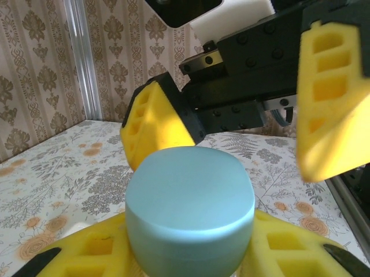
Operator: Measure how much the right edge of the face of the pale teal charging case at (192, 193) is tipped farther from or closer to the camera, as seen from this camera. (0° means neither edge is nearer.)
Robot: farther by 1 degree
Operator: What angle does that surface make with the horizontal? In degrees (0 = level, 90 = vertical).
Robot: 7 degrees
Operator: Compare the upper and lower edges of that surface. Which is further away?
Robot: upper
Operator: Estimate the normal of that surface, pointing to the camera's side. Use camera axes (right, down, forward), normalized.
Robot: [0.00, -0.86, -0.52]
